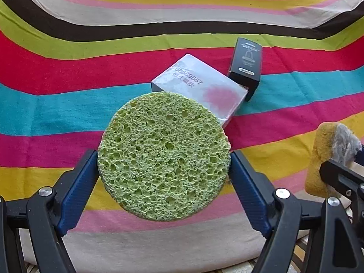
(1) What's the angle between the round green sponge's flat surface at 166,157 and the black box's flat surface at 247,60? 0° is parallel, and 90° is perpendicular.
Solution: 8°
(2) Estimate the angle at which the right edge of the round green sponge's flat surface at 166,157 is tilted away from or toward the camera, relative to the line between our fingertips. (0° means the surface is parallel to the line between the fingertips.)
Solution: away from the camera by 1°
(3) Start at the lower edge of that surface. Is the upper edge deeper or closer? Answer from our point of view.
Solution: deeper
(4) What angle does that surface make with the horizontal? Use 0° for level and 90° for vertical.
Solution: 9°
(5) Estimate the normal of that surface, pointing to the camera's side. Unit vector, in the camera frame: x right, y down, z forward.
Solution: x=0.12, y=-0.31, z=-0.94
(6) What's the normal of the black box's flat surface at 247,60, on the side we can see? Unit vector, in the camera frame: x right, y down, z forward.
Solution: x=0.10, y=-0.45, z=-0.89
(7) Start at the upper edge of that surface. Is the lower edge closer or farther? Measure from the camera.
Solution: closer
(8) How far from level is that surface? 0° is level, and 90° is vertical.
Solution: 0°
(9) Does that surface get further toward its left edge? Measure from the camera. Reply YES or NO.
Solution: NO
